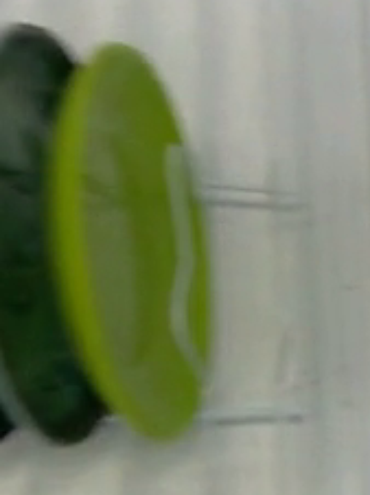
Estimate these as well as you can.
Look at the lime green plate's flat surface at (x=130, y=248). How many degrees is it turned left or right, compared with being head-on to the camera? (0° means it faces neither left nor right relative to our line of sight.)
Right by 69 deg.
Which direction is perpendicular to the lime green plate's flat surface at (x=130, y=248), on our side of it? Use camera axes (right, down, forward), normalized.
[0.95, -0.05, -0.31]
